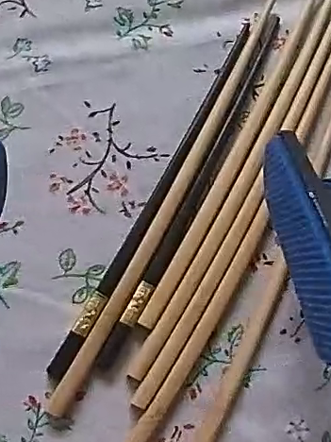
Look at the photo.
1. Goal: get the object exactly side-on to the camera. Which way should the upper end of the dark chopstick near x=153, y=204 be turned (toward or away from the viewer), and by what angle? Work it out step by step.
Ends: upper x=249, y=22; lower x=49, y=378
Axis, lower to upper (right, down, forward): (0.45, -0.84, 0.30)
Result: Turn it 21° toward the viewer.
